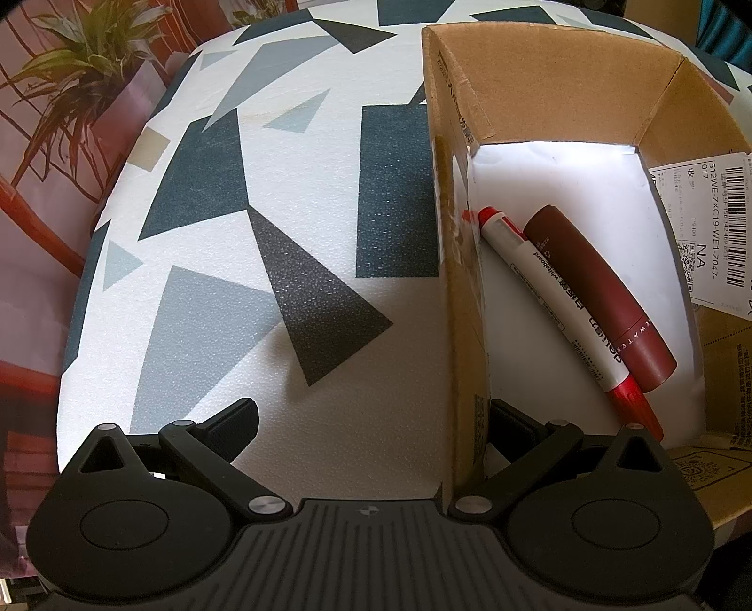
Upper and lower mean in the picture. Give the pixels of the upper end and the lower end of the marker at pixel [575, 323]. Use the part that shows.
[481, 210] and [654, 445]
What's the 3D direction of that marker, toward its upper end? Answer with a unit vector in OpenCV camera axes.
(-0.53, -0.77, 0.36)
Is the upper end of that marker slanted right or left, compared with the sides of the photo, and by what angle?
36 degrees left
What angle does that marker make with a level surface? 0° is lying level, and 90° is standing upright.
0 degrees
